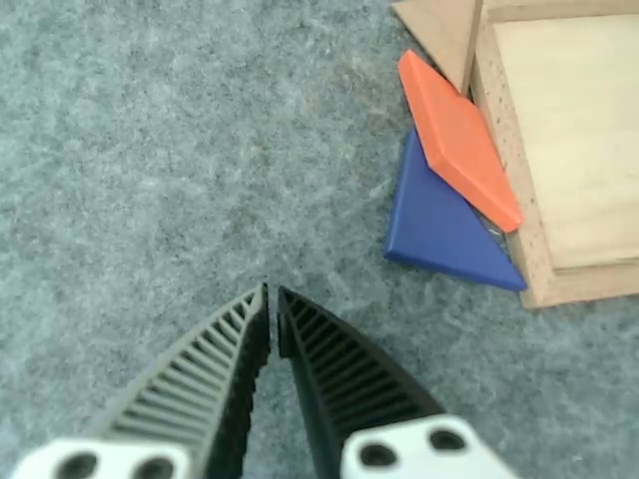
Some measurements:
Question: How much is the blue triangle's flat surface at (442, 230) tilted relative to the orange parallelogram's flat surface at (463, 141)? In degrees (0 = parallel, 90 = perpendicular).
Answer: 20°

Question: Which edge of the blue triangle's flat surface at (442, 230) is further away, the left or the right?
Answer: the right edge

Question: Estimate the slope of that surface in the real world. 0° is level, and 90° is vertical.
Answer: 7°

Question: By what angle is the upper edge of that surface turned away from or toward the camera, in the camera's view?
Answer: away from the camera by 15°

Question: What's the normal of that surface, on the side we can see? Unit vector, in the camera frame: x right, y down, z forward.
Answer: (0.21, -0.22, -0.95)

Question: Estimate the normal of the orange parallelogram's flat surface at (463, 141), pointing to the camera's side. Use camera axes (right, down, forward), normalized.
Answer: (0.47, -0.39, -0.79)

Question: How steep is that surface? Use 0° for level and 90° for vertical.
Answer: 27°

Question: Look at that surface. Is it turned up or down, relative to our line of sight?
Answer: up

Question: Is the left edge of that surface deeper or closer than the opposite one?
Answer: closer

